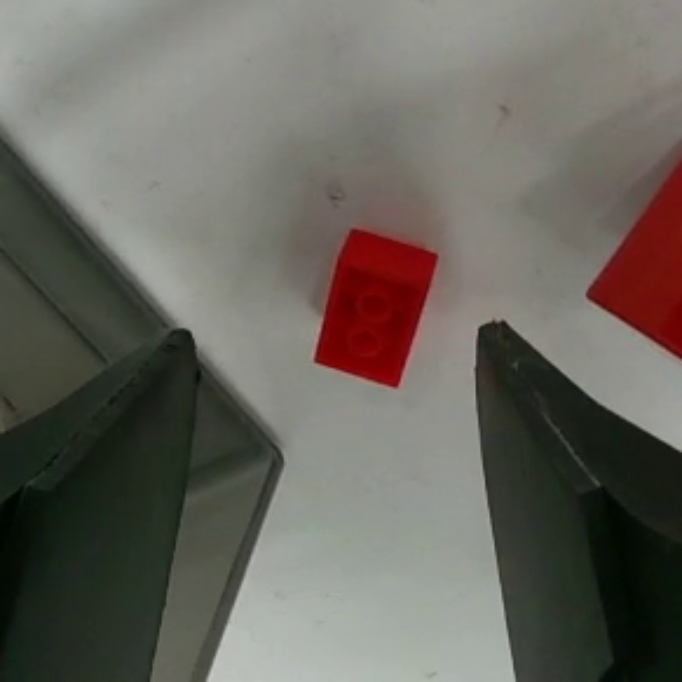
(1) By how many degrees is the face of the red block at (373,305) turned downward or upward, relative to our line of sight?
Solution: down by 23 degrees
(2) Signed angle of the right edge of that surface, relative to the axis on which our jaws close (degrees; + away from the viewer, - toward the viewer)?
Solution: -5
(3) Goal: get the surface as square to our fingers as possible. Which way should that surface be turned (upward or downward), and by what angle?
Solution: turn it down by 32 degrees
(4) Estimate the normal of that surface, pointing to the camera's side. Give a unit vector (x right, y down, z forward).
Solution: x=-0.12, y=0.42, z=-0.90
